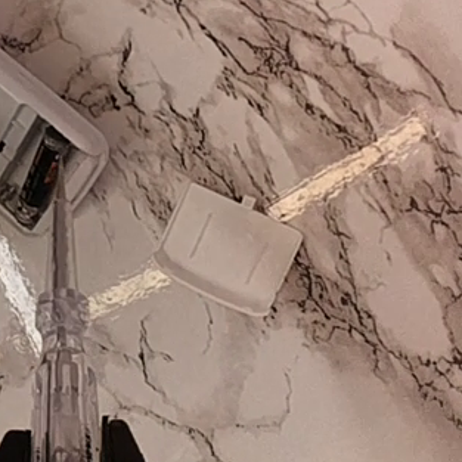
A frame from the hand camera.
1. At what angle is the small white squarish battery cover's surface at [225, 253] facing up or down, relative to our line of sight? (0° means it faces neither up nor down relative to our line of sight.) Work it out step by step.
Normal (right, down, forward): x=-0.02, y=-0.03, z=-1.00
Result: 0°
